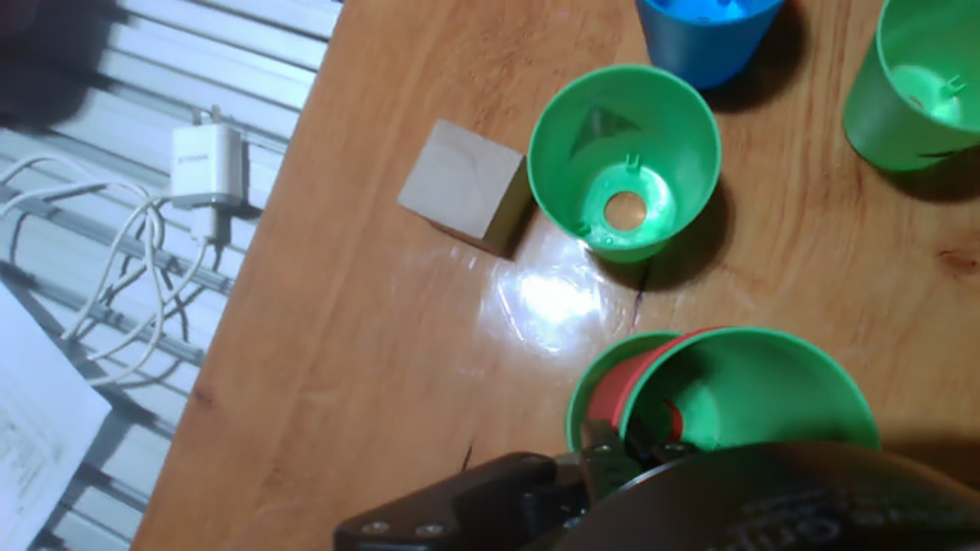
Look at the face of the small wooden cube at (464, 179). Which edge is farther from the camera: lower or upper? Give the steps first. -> Normal (right, down, forward): [-0.21, -0.11, -0.97]
Result: Upper.
